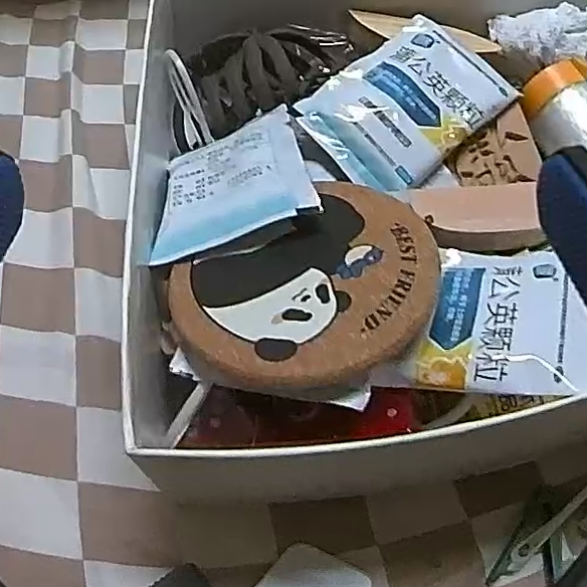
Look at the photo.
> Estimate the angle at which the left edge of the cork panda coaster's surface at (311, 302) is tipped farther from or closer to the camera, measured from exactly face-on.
farther from the camera by 7 deg
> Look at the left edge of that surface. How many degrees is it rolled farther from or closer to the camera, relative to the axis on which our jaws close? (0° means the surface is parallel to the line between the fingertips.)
farther from the camera by 8 deg
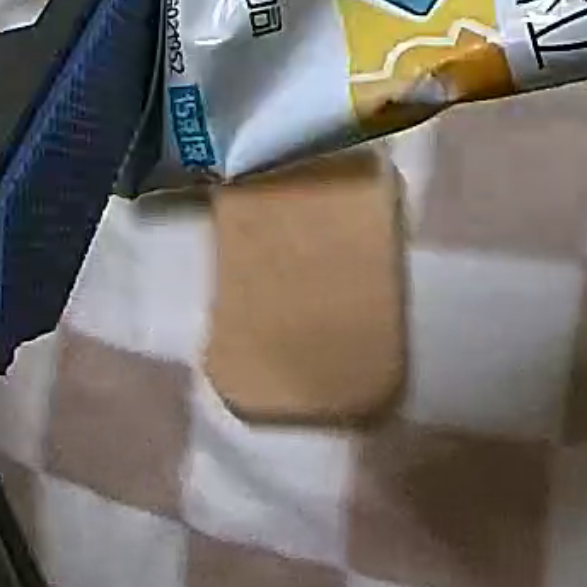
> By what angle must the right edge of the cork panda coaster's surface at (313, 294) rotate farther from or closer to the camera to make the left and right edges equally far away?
turn it farther from the camera by 25 deg
